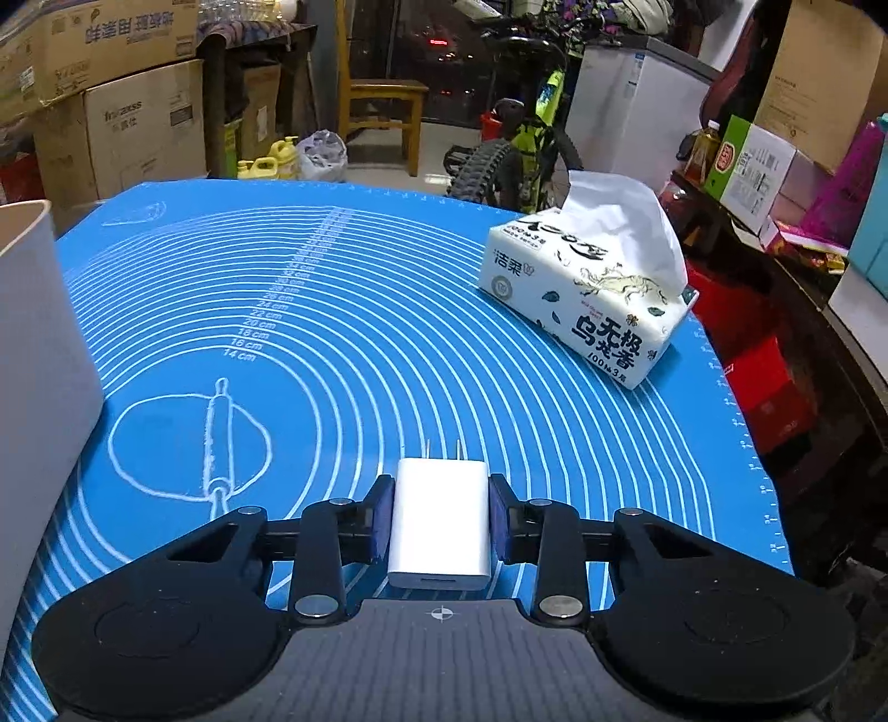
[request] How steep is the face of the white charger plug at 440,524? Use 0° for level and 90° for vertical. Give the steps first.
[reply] Normal (right, down, forward): x=0.02, y=-0.69, z=-0.72
Up: x=0.14, y=-0.72, z=-0.68
Result: 7°
